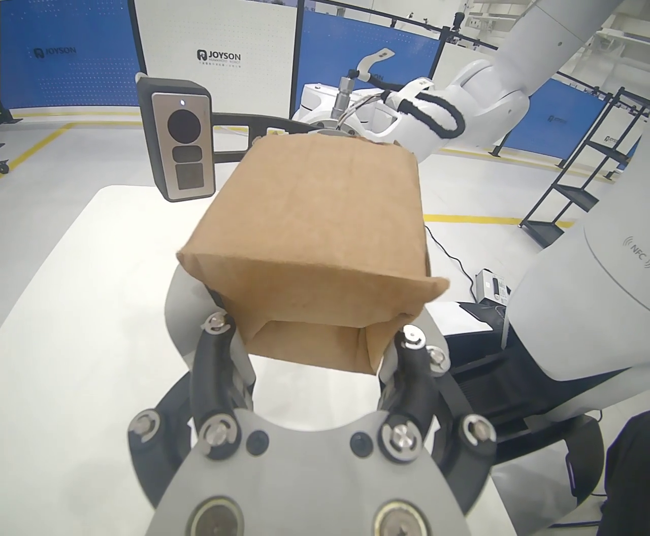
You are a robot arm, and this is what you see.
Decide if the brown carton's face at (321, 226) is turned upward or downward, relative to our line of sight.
Up
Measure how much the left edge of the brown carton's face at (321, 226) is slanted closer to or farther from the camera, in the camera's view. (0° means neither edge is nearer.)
4 degrees closer
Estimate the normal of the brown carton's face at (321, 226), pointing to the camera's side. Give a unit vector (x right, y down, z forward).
x=0.06, y=-0.60, z=-0.80
